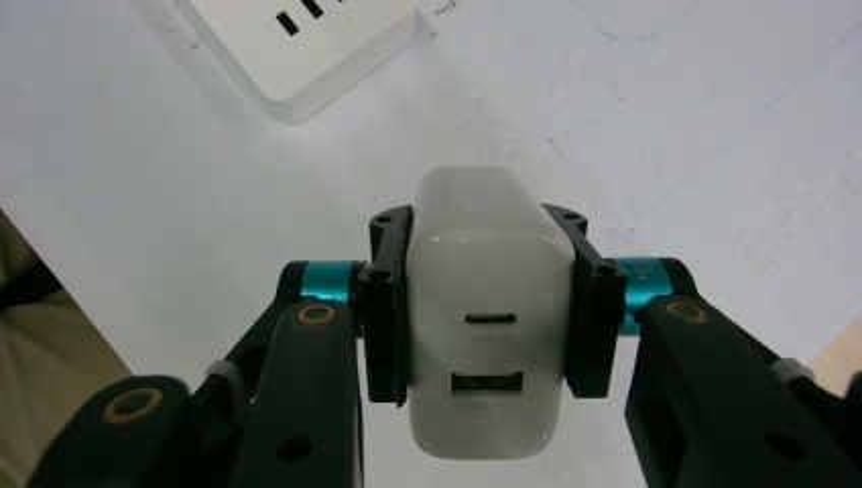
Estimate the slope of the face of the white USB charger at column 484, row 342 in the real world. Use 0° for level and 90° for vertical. 23 deg.
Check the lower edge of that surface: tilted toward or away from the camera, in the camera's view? Away.
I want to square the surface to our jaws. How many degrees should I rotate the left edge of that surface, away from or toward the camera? 0 deg.
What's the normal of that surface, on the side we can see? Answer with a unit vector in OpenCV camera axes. x=0.00, y=0.30, z=-0.95
